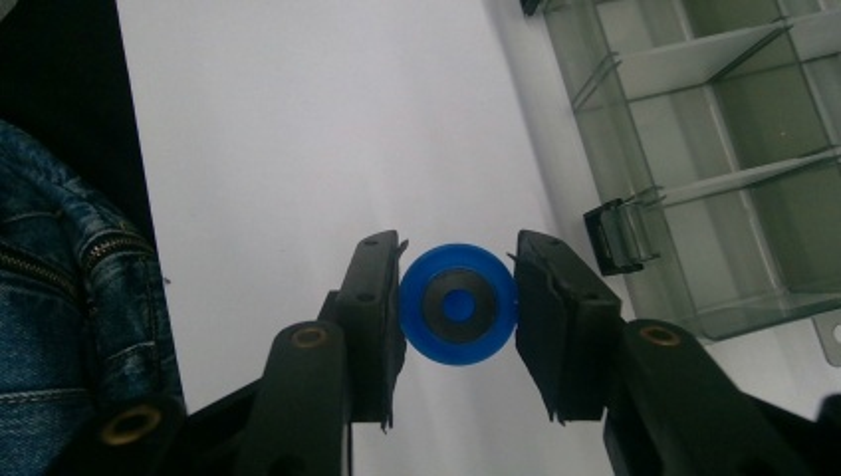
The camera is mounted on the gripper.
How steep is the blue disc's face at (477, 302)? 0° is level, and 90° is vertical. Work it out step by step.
Normal (right, down, forward): (0.02, 0.02, -1.00)
Up: (0.02, -0.14, -0.99)
Result: 9 degrees.
